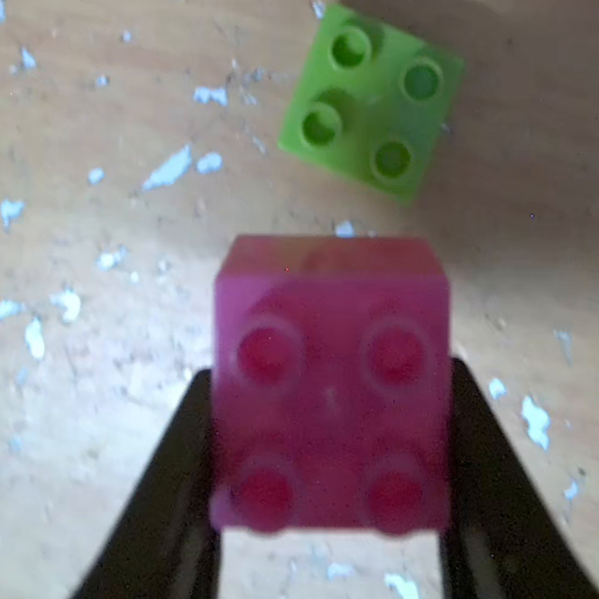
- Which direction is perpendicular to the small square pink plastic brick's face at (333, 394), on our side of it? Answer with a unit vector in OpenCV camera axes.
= [0.00, 0.32, -0.95]
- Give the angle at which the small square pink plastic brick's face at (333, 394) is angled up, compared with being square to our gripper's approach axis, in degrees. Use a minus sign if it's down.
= 29
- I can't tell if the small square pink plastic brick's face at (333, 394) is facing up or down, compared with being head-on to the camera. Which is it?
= down
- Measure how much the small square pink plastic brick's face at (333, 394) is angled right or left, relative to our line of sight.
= right by 3°
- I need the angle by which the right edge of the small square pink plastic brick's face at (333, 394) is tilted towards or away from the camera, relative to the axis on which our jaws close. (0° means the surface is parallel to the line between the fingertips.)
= away by 1°
